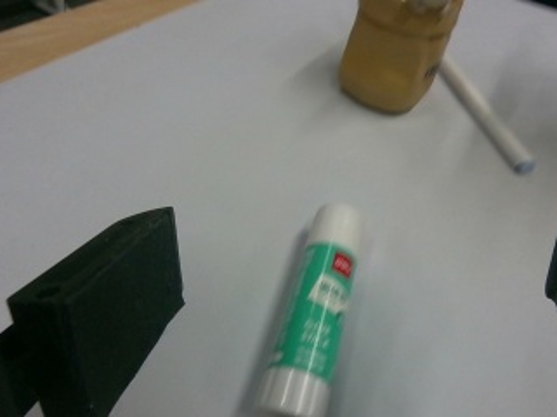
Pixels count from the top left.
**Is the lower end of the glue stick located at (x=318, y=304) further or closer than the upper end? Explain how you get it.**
Ends: lower (x=288, y=416); upper (x=345, y=205)
Axis, upper to lower (right, down, forward): (-0.30, 0.72, -0.62)
Result: closer

